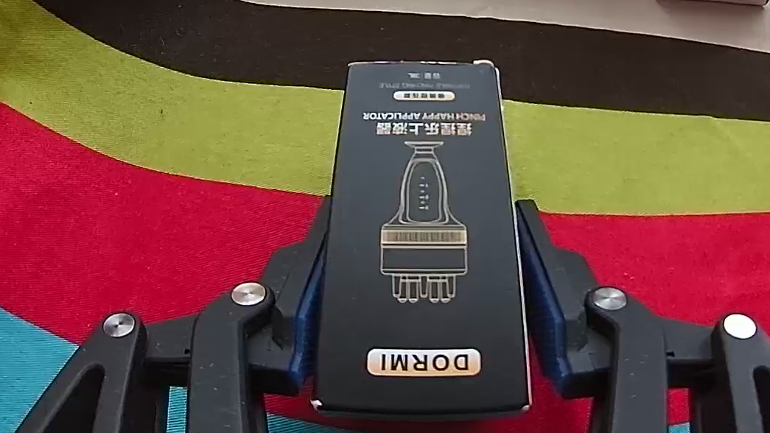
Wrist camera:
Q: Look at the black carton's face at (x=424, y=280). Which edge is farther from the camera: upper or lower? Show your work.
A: Normal (right, down, forward): (-0.07, -0.37, -0.92)
Result: Upper.
